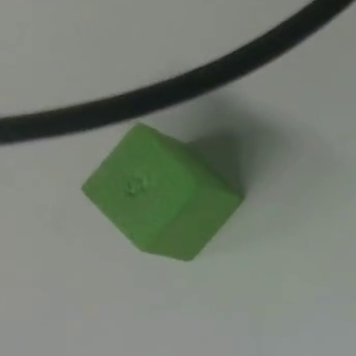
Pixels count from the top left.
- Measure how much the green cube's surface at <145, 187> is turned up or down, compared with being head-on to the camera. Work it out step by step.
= Normal (right, down, forward): [-0.46, -0.17, -0.87]
Result: Up by 10°.
